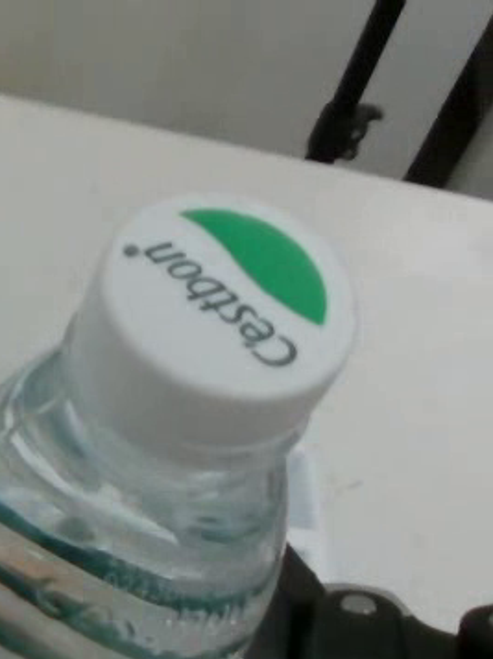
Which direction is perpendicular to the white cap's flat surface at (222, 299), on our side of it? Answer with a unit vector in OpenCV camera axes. (0.22, -0.64, -0.74)
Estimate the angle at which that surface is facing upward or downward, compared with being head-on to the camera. Upward by 42°
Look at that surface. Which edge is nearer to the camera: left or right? The left edge
